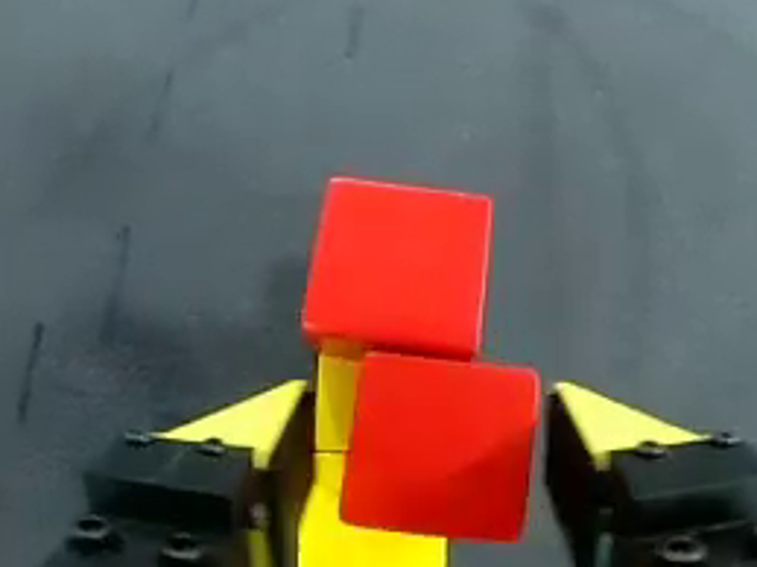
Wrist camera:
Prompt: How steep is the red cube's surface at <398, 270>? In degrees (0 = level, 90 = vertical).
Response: 1°

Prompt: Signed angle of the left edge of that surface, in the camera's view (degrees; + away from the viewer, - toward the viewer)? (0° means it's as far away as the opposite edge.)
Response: 0

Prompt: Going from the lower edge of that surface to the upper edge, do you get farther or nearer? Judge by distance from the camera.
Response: farther

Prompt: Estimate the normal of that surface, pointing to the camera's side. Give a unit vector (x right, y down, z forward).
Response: x=-0.03, y=-0.26, z=-0.97

